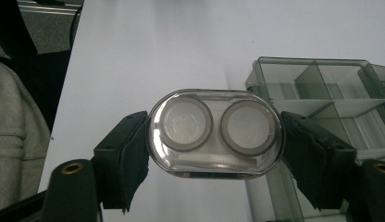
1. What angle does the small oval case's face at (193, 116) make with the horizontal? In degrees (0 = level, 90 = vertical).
16°
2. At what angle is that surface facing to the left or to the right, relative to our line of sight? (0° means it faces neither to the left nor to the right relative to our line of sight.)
1° left
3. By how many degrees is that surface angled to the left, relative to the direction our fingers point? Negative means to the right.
0
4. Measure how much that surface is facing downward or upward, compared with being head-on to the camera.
11° up
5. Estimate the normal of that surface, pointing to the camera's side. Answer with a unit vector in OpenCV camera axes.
[-0.02, -0.22, -0.98]
